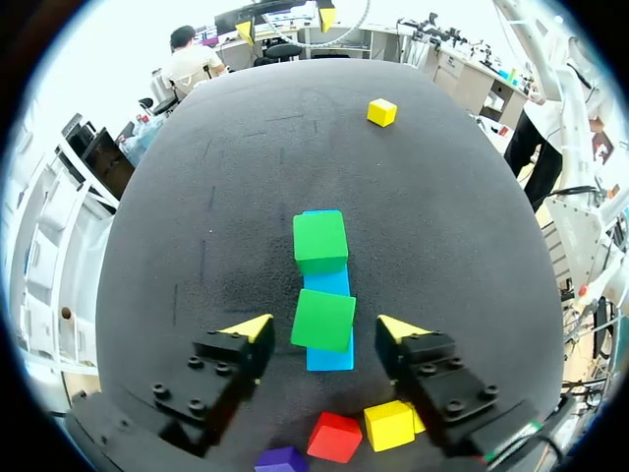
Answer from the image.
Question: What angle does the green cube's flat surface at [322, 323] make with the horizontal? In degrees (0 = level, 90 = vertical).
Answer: 1 degree

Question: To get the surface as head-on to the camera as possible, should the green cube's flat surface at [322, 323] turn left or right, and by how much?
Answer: turn it right by 2 degrees

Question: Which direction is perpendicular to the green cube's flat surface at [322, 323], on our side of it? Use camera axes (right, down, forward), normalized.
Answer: (-0.08, -0.44, -0.90)

